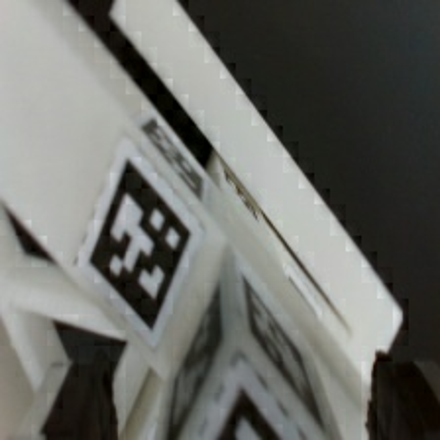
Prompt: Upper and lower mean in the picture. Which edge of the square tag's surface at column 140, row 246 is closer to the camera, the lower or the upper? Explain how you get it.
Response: Normal (right, down, forward): (0.04, 0.24, -0.97)
Result: Upper

